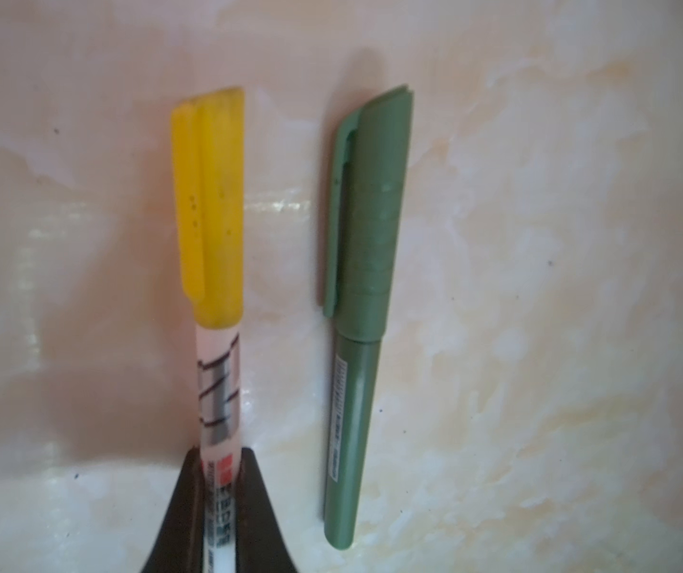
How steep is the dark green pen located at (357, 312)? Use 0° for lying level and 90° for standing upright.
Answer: 1°
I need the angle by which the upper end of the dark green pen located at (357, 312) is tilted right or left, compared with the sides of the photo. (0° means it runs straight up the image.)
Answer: 4° right
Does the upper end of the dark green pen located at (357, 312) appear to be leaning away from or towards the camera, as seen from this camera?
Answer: Towards the camera
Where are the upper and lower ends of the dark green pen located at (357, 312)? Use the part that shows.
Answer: (373, 89) and (339, 548)
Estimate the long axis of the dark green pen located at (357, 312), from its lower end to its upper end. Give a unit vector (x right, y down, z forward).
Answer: (0.06, -0.94, -0.34)
